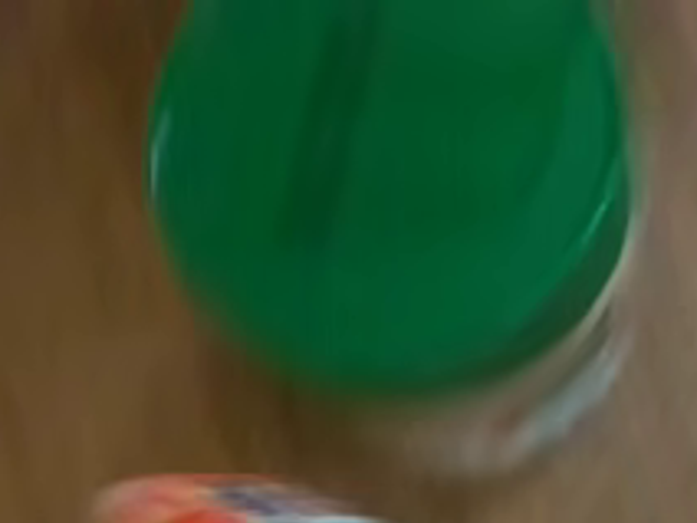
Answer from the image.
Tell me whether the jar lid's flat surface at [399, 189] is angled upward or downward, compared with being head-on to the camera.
up
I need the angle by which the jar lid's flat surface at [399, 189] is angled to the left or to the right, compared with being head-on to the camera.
left by 10°
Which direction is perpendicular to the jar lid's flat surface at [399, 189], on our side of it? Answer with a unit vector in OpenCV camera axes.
(-0.21, -0.25, -0.94)
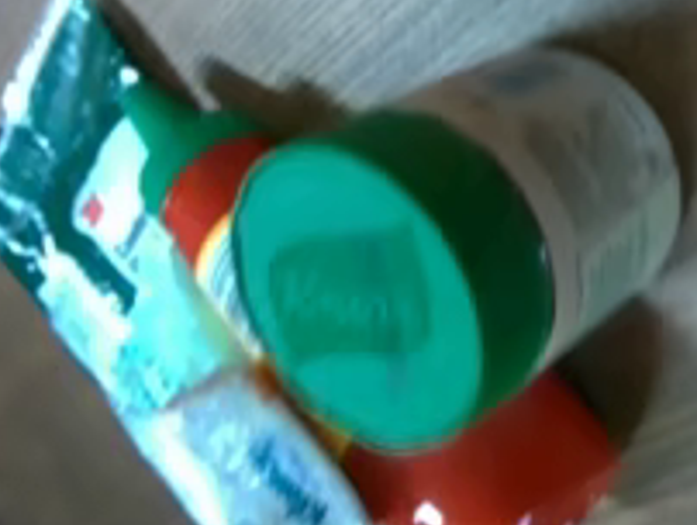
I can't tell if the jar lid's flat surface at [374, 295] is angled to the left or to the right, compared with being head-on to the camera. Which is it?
left
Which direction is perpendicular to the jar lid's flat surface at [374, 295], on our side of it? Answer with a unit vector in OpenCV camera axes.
(-0.68, 0.37, -0.63)
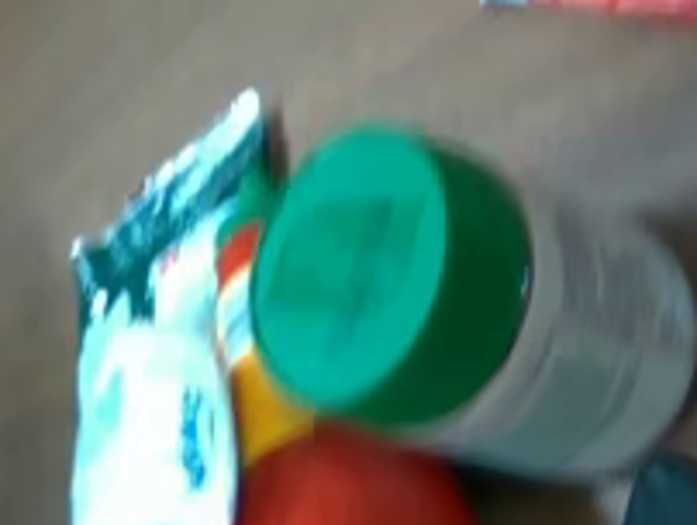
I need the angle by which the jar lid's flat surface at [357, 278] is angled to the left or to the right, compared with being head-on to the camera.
left by 50°
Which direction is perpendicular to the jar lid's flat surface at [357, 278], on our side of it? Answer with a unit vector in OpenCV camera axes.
(-0.74, -0.27, -0.62)
